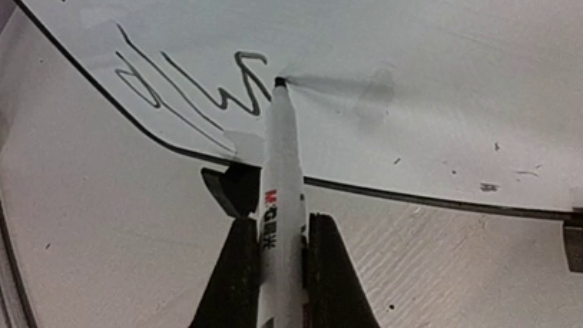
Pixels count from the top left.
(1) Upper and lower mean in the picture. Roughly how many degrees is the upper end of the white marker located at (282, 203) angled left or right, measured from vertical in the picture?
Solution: 0 degrees
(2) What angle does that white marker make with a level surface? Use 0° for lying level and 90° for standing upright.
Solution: 29 degrees
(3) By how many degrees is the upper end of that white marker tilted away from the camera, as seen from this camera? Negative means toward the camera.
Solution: 48
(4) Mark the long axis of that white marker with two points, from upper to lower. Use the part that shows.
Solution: (283, 79) and (281, 327)
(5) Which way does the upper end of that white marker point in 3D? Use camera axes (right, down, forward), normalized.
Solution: (-0.01, -0.66, 0.75)
